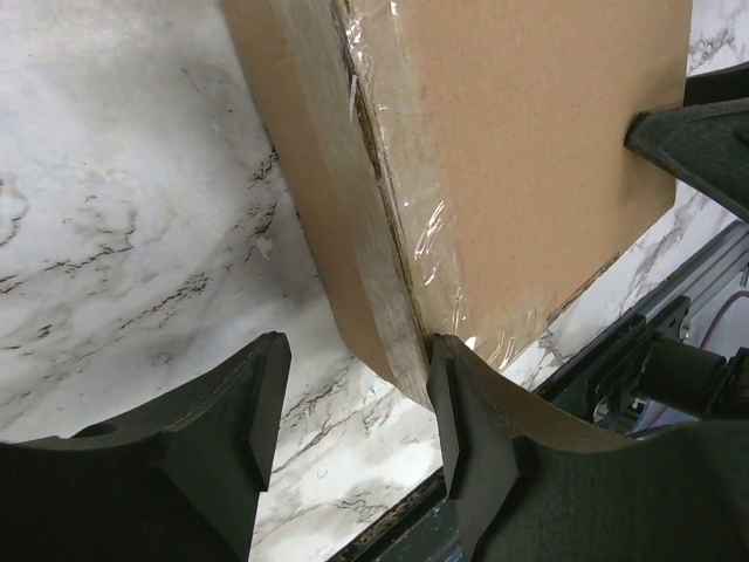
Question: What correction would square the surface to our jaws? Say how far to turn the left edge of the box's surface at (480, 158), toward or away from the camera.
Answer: Turn it away from the camera by 39 degrees.

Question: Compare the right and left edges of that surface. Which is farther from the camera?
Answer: The right edge.

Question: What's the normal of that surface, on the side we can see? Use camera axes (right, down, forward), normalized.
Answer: (0.62, 0.24, -0.74)

